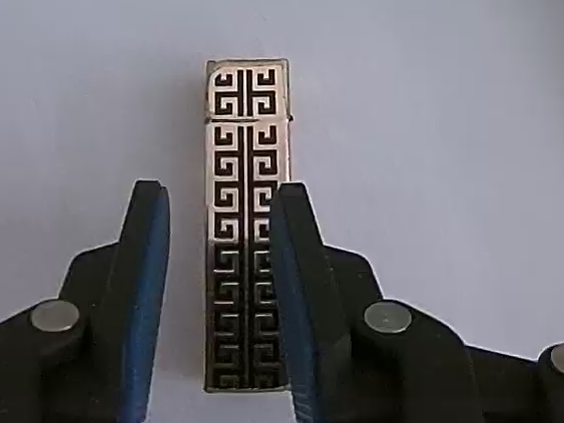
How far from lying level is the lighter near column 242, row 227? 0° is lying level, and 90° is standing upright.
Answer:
1°.
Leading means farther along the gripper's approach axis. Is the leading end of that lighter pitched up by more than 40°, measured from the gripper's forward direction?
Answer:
Yes.
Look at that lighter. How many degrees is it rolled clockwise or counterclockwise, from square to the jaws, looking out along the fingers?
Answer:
3° clockwise.
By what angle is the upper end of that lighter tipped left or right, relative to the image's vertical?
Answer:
2° right.
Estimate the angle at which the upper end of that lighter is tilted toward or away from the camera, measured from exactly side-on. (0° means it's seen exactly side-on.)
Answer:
5° away from the camera.
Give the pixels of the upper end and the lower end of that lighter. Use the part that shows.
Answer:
column 247, row 59 and column 236, row 393
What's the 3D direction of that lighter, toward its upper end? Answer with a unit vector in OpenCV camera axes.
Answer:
[0.01, -0.99, 0.10]
